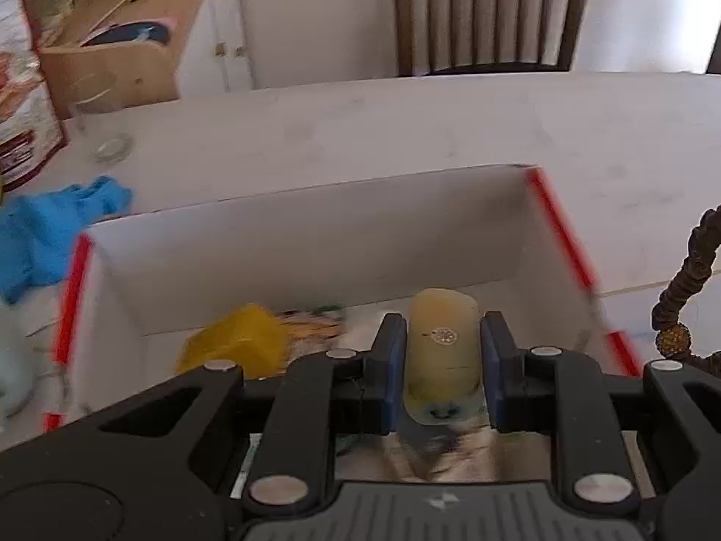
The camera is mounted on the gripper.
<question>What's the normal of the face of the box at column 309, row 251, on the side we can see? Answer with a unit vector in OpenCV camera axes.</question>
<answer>x=0.14, y=0.72, z=-0.68</answer>
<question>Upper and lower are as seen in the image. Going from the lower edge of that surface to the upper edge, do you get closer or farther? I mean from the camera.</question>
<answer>Closer.</answer>
